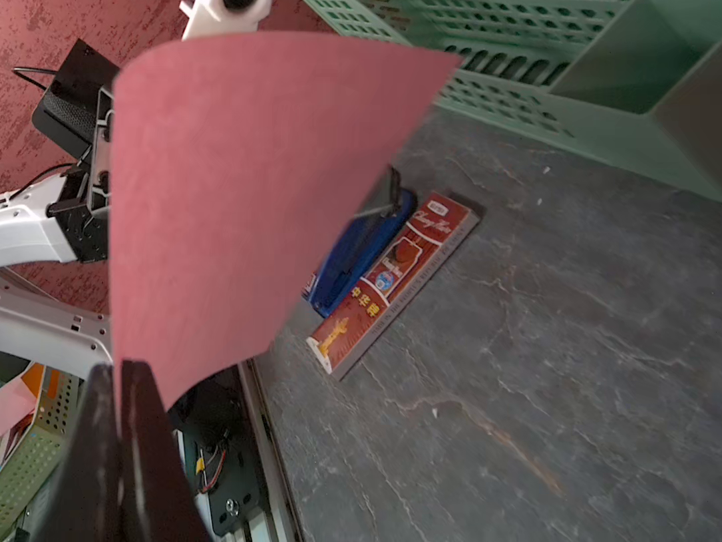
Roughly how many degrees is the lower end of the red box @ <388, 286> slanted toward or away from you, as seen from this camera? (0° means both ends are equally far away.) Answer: 3° away
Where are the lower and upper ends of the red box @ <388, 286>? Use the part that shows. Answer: <321, 366> and <459, 202>
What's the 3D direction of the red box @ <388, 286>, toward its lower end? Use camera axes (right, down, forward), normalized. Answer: [-0.64, 0.77, 0.06]
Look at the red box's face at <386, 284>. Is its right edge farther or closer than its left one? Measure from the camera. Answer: closer
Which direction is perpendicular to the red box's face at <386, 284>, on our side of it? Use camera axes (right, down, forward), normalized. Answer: [-0.59, -0.44, -0.68]
